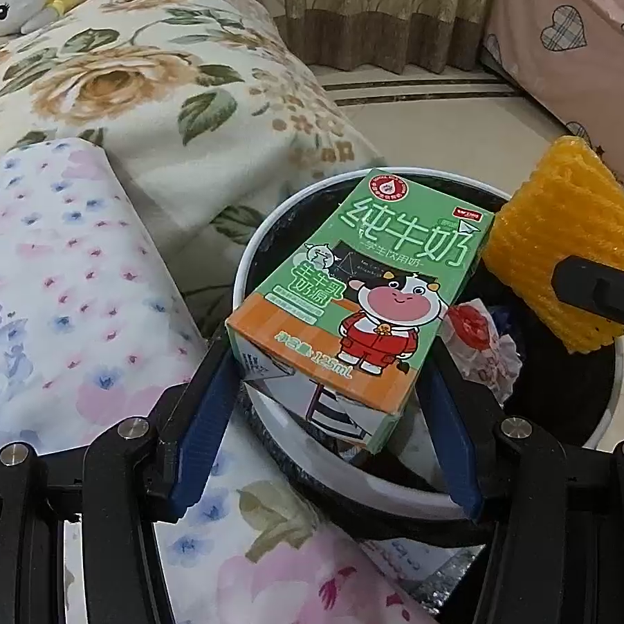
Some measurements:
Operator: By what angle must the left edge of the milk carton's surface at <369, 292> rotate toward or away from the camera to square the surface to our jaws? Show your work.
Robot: Normal (right, down, forward): [0.02, -0.60, -0.80]
Line between the fingertips: [1.00, 0.01, -0.01]
Result: Turn it 1° away from the camera
